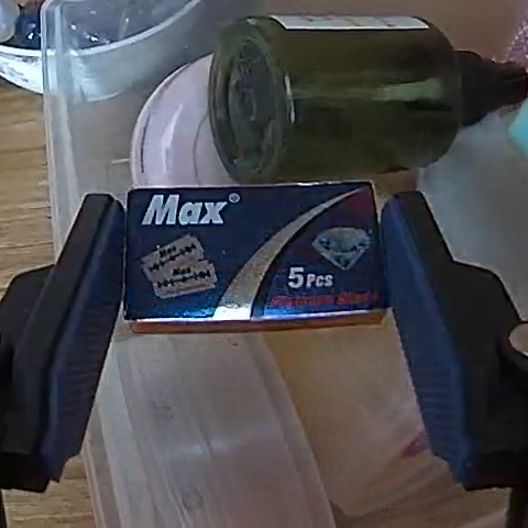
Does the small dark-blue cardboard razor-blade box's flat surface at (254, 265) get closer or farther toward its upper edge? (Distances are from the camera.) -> Farther
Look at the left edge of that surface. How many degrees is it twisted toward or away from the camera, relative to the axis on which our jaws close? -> 0°
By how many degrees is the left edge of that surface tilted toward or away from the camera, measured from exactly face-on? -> 0°
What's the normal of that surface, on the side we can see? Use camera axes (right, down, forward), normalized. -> (0.02, -0.30, -0.95)
